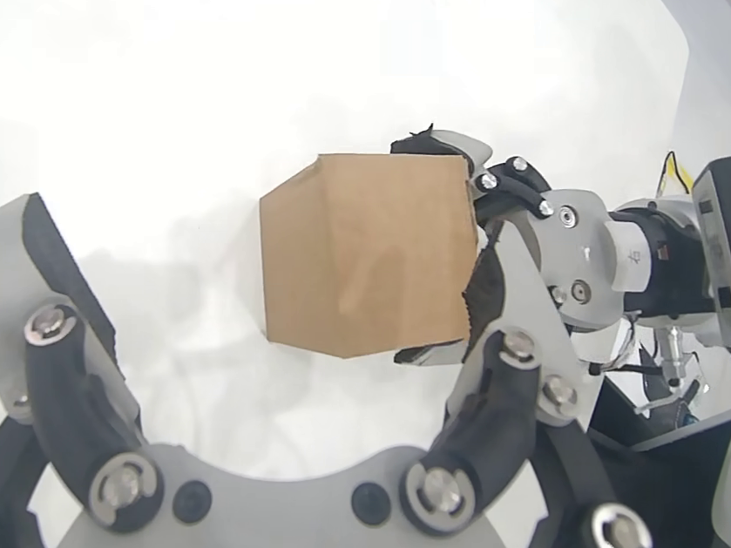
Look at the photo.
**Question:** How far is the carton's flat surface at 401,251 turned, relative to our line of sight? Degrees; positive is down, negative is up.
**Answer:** -4

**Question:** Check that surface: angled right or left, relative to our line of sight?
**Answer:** Right.

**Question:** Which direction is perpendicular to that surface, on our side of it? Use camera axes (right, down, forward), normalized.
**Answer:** [0.44, -0.01, -0.90]

